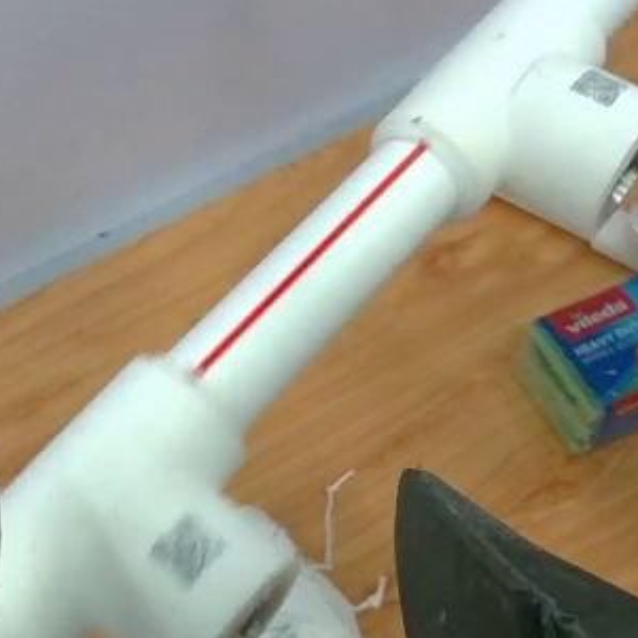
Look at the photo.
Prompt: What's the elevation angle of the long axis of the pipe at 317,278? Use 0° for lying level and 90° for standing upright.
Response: 1°

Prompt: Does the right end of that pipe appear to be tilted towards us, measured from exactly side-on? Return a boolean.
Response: false

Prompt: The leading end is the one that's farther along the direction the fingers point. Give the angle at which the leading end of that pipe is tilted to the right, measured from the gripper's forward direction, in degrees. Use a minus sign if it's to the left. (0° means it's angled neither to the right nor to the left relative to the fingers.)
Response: 44

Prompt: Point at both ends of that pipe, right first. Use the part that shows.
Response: 437,160 and 203,391

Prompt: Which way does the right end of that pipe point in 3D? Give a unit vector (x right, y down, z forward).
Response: (0.64, -0.65, 0.41)

